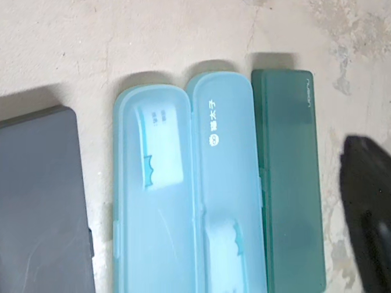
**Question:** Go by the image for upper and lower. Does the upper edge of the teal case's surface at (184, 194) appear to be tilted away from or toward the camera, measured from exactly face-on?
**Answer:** Toward

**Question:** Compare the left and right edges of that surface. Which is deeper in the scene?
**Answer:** Right

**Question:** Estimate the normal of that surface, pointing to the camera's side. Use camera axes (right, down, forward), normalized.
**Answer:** (0.54, 0.18, -0.82)

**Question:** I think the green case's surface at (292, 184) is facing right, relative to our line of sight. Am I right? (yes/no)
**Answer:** Yes

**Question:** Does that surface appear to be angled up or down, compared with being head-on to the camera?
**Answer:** Down

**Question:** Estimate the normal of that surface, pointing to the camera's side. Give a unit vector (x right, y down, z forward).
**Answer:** (0.53, 0.20, -0.83)

